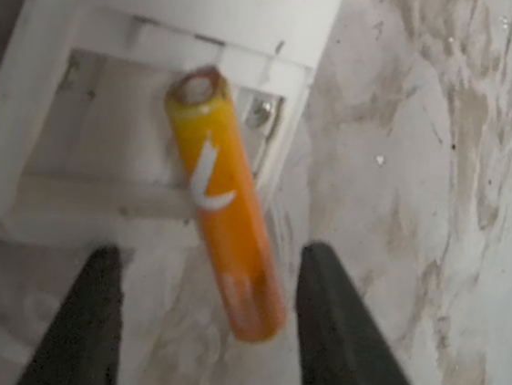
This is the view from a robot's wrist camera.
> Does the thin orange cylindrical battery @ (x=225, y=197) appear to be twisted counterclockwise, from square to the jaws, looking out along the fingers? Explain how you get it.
Ends: upper (x=191, y=72); lower (x=263, y=340)
Axis, lower to upper (right, down, forward): (-0.21, -0.76, -0.61)
Fingers: (-0.06, -0.75, 0.66)
Result: yes
